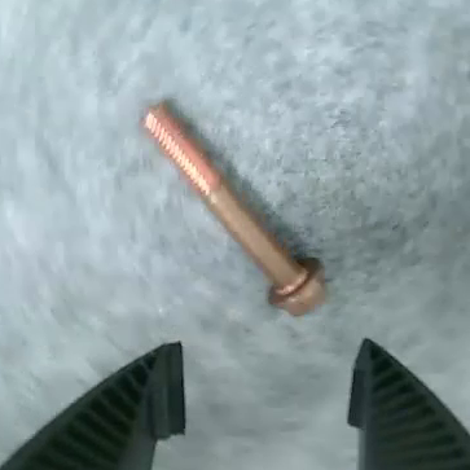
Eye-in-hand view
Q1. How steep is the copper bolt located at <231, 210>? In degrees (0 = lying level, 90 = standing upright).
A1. 3 degrees

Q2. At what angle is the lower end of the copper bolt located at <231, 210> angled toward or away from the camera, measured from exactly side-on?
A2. away by 15 degrees

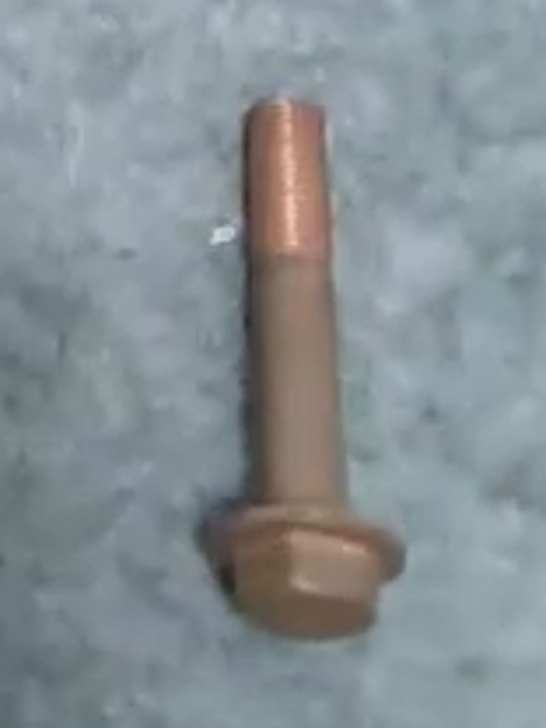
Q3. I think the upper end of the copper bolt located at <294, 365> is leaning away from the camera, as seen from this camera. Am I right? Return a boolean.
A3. true

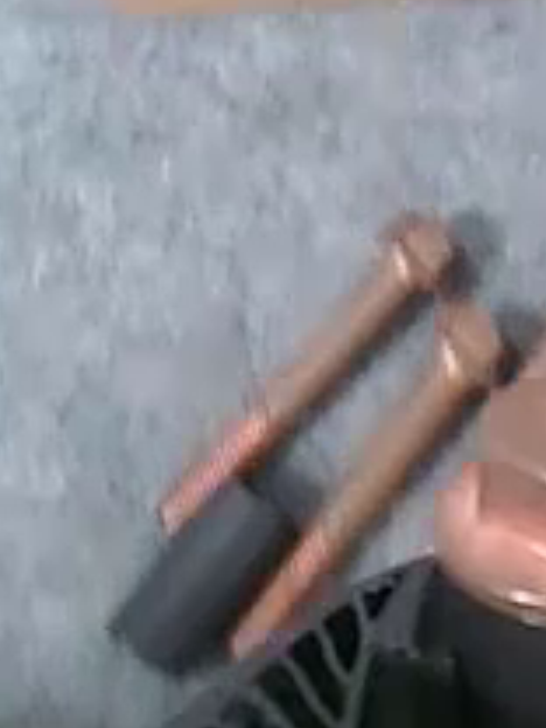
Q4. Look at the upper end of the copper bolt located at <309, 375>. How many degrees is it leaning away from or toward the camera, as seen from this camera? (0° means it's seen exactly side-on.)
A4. toward by 5 degrees

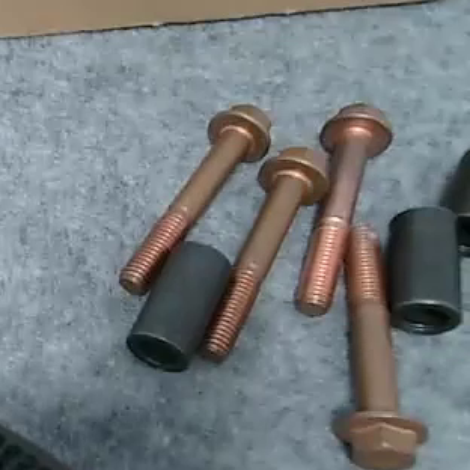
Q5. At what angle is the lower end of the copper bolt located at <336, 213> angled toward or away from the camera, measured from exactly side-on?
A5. toward by 38 degrees

